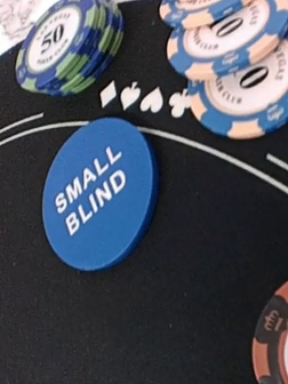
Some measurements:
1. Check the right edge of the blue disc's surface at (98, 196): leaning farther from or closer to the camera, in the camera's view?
closer
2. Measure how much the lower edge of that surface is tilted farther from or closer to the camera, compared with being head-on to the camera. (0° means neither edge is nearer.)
14 deg closer
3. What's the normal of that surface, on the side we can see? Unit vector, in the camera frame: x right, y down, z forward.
(-0.57, -0.20, -0.80)
